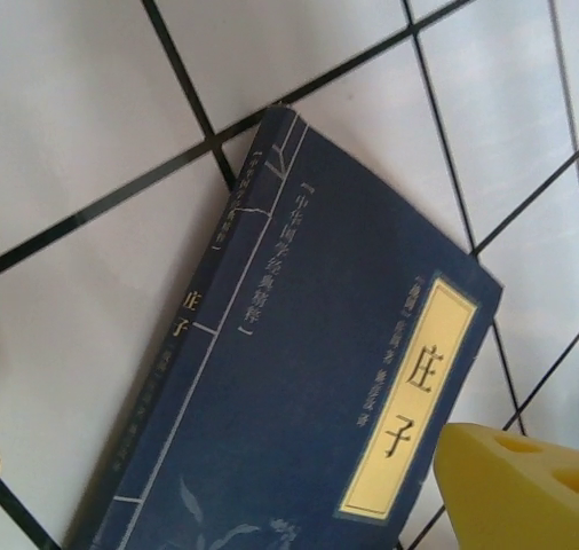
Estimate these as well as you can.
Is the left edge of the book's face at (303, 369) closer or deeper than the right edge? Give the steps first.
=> Normal (right, down, forward): x=0.61, y=0.11, z=-0.78
Result: closer
